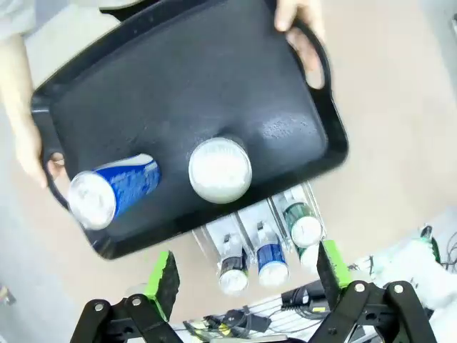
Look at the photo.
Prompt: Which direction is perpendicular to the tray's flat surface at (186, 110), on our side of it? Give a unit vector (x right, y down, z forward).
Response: x=-0.04, y=0.24, z=-0.97

